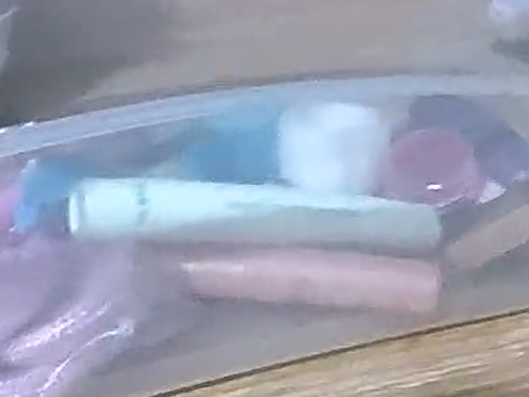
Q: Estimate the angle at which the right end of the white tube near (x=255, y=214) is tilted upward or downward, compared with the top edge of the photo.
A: 4° down.
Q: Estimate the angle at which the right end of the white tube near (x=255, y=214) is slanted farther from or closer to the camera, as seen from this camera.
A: 30° farther.
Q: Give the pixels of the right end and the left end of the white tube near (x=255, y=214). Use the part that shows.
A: (x=441, y=232) and (x=67, y=208)
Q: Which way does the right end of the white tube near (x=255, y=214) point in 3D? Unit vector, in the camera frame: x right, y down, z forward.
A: (0.87, 0.07, 0.48)
